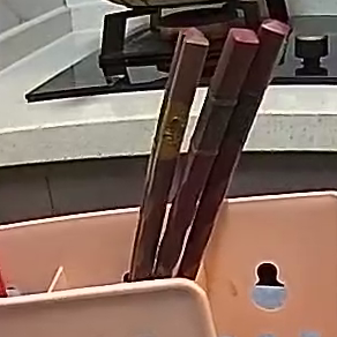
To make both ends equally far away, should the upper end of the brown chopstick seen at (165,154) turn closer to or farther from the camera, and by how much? Turn it 26 deg farther from the camera.
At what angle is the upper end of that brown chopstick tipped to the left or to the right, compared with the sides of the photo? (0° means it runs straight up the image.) 13 deg right.
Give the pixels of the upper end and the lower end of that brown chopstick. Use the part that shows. (196,29) and (138,281)
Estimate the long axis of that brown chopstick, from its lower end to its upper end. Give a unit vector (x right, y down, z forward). [0.18, -0.88, -0.44]
